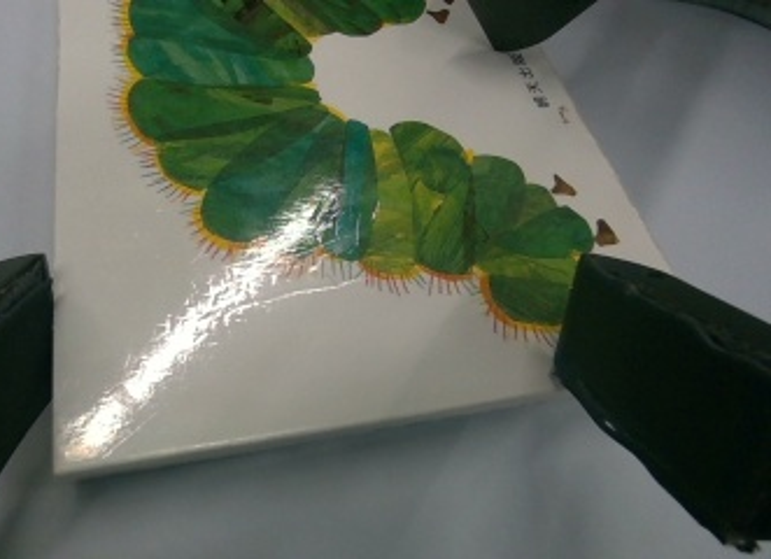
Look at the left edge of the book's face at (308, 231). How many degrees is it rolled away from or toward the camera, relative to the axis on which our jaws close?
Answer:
7° toward
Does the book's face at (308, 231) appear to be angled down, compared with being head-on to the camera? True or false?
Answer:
false
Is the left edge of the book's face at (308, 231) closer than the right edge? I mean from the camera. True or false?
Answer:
true
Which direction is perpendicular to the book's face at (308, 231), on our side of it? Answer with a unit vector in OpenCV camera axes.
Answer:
[0.30, -0.43, -0.85]
